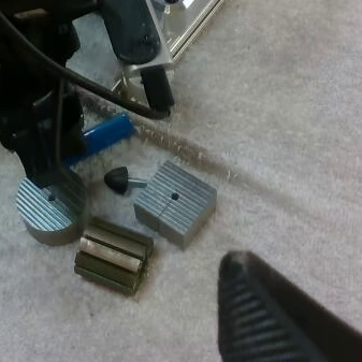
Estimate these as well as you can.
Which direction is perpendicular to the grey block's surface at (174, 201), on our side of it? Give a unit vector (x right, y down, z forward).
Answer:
x=0.04, y=-0.46, z=-0.89
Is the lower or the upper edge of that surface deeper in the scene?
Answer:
the upper edge
